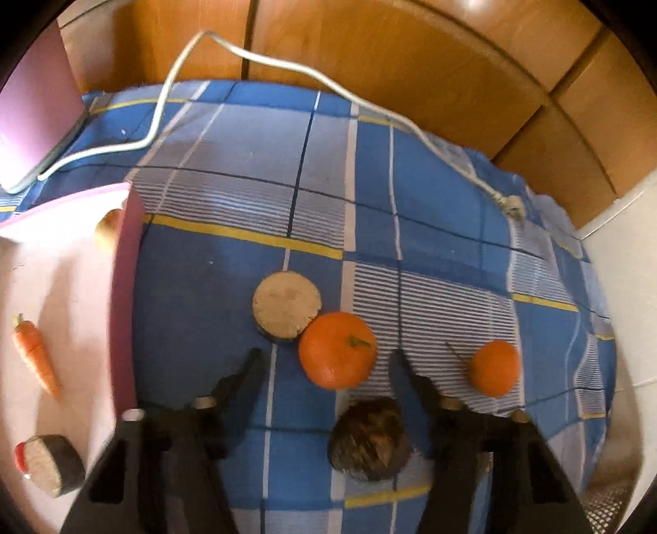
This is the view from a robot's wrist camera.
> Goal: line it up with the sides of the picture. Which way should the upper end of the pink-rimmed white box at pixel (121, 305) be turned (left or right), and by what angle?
Turn it 3° left.
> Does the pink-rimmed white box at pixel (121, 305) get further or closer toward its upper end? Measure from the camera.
Further.
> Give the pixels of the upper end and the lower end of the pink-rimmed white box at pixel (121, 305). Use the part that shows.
(140, 192) and (129, 419)
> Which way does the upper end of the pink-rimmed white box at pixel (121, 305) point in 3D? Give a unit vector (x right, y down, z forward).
x=-0.17, y=-0.91, z=0.36
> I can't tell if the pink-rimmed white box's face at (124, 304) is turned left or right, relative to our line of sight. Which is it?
Right.
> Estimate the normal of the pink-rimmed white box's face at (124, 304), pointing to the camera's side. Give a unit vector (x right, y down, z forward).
x=0.93, y=-0.04, z=0.36
